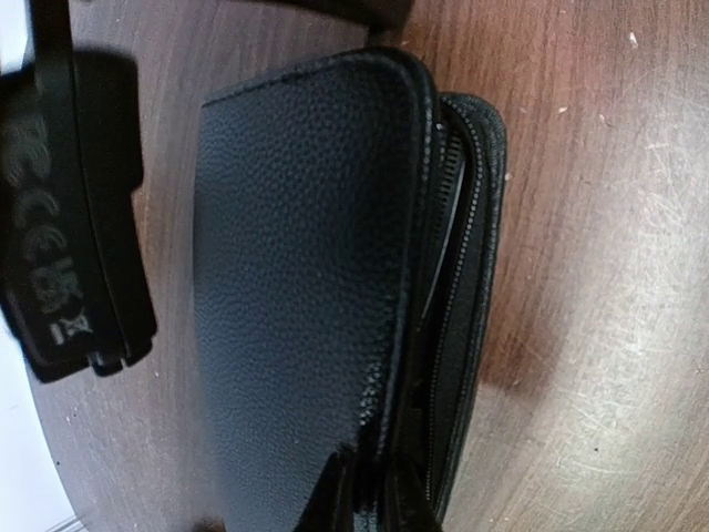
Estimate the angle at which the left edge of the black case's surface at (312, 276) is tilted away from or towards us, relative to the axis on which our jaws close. Away from us by 42°.
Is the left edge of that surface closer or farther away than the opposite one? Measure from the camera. Farther away.
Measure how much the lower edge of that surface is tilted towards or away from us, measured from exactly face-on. Away from us by 8°.
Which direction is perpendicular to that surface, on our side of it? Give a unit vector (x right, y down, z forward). [-0.69, 0.07, -0.72]
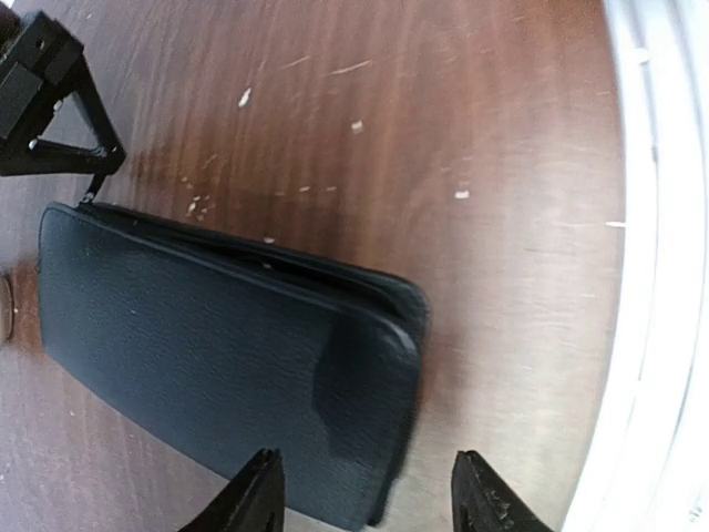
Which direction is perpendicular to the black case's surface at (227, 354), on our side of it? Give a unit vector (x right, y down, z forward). [-0.23, 0.04, -0.97]
